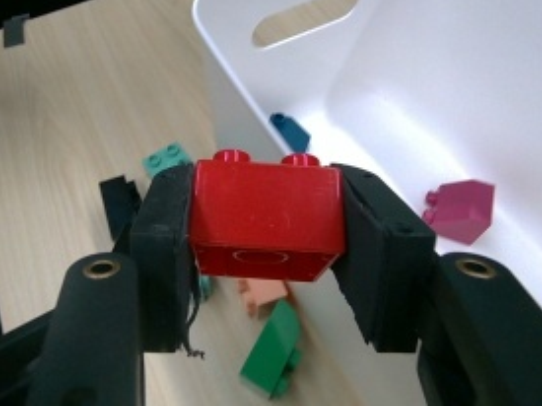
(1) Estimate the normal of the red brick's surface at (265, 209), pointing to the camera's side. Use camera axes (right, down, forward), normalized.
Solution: (0.14, -0.28, -0.95)
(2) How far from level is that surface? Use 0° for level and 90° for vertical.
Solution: 14°.
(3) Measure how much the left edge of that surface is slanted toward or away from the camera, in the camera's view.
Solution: 8° toward.
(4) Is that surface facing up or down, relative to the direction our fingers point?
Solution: Up.
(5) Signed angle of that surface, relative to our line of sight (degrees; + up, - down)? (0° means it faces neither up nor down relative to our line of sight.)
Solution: 16
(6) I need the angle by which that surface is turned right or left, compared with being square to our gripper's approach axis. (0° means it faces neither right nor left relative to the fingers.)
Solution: 2° right.
